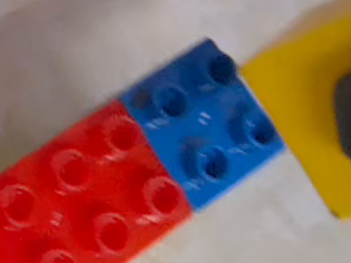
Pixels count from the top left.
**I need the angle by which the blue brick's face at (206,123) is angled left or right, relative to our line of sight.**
32 degrees right.

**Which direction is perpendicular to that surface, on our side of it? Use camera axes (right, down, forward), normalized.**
(0.50, -0.22, -0.84)

